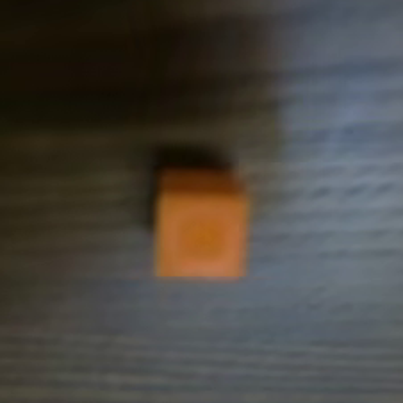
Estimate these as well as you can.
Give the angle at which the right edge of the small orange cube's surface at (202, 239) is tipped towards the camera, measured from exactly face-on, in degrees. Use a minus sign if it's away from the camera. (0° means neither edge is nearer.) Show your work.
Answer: Normal (right, down, forward): [0.02, 0.23, -0.97]
Result: -1
